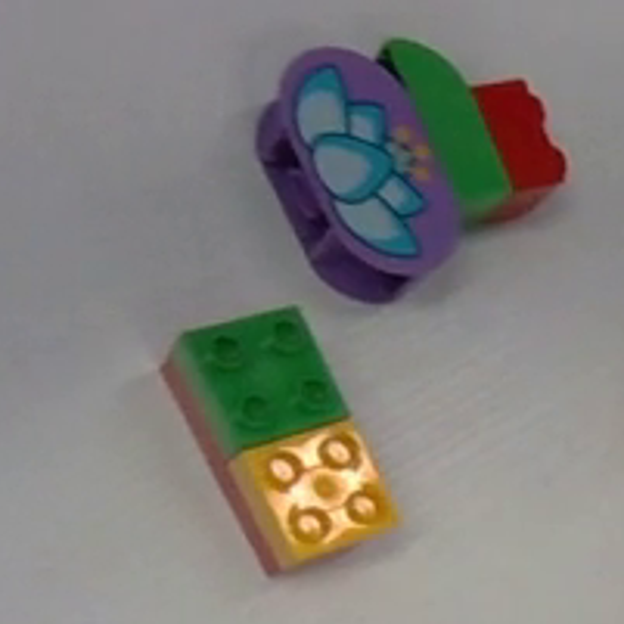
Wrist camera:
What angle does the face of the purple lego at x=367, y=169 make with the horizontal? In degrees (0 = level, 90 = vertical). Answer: 1°
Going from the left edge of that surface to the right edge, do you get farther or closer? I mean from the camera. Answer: farther
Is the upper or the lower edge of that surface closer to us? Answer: lower
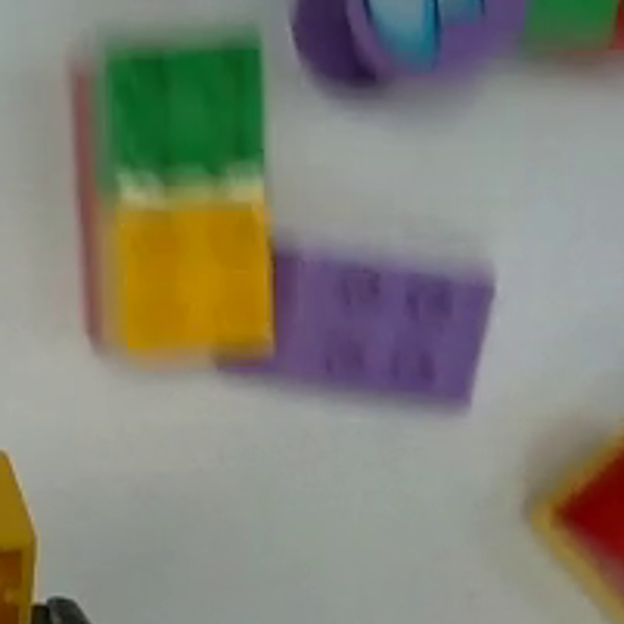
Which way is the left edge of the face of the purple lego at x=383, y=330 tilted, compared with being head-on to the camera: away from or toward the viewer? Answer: toward
